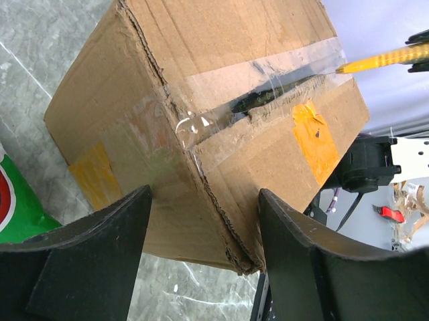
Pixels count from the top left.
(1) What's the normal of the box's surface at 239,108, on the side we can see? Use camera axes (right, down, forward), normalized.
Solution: [0.65, -0.19, -0.74]
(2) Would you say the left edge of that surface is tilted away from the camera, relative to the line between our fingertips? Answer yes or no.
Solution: No.
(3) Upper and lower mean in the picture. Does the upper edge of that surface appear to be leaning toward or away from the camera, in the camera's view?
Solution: Away from the camera.
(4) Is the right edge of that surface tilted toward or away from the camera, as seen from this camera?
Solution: Away from the camera.
